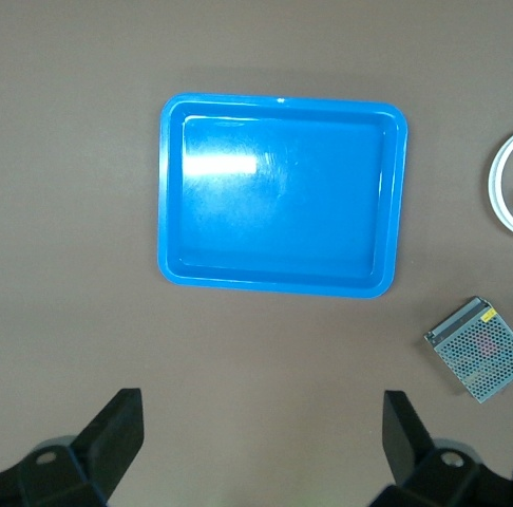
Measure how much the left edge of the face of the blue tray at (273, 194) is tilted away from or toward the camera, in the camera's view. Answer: 4° away
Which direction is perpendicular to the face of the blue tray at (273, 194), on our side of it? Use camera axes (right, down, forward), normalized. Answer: [-0.11, 0.13, -0.99]
